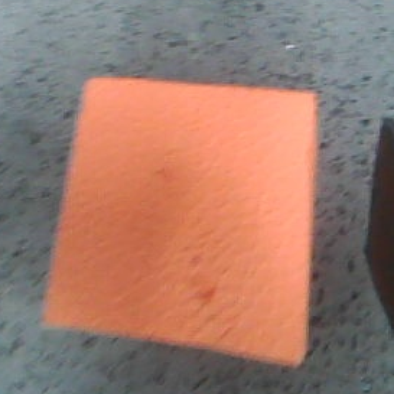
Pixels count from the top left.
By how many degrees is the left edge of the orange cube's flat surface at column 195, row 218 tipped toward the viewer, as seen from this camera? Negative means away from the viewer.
-10

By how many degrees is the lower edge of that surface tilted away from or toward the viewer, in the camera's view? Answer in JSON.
{"direction": "toward", "degrees": 8}

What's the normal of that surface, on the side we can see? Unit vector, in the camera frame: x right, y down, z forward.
x=-0.16, y=-0.17, z=-0.97

